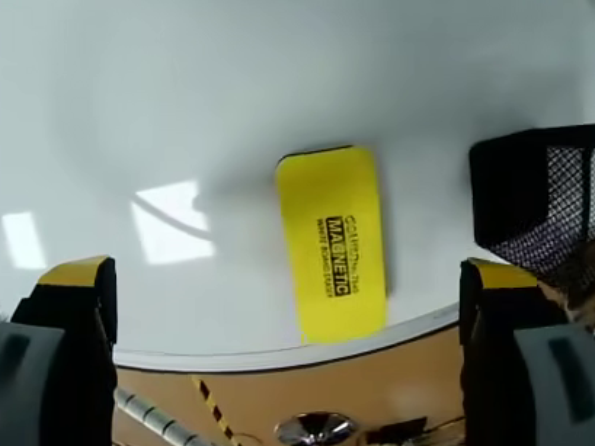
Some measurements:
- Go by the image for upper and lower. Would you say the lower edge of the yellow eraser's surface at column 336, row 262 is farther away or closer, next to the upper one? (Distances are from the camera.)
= Farther away.
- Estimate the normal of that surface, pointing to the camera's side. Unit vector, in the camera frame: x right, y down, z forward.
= [-0.01, 0.26, -0.97]
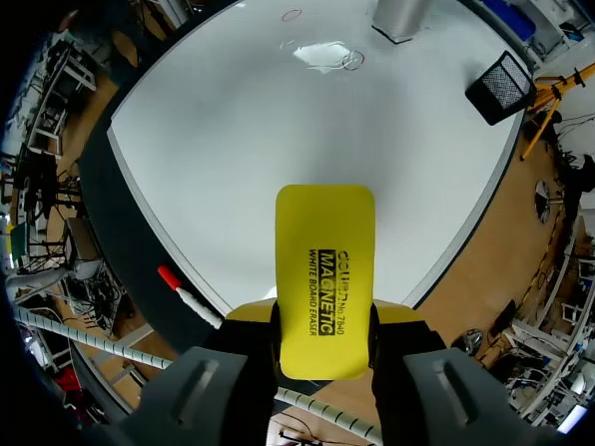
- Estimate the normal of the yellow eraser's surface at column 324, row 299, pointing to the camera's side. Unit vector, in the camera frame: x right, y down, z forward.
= [-0.06, -0.11, -0.99]
